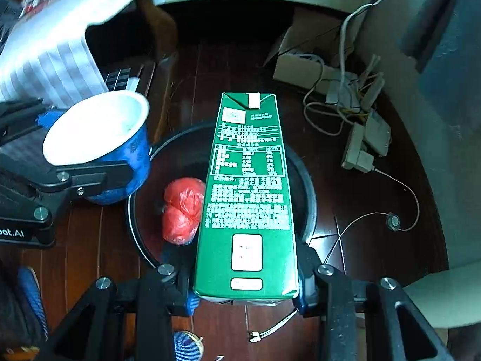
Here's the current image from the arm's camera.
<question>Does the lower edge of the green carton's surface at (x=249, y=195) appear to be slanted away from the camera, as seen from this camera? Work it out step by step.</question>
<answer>Normal (right, down, forward): [-0.01, -0.61, -0.79]
Result: Nope</answer>
